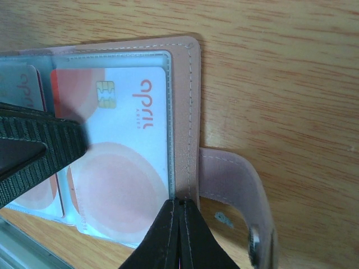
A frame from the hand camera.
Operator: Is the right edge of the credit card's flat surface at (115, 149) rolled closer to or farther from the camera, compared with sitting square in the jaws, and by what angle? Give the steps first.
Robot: Normal (right, down, forward): (-0.33, 0.28, -0.90)
Line between the fingertips: (1.00, 0.00, 0.00)
Result: closer by 19°
